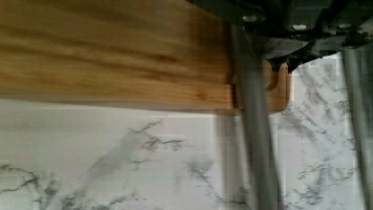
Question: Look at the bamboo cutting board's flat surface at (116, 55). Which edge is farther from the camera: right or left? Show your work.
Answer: Normal (right, down, forward): [0.54, -0.20, -0.81]
Result: right

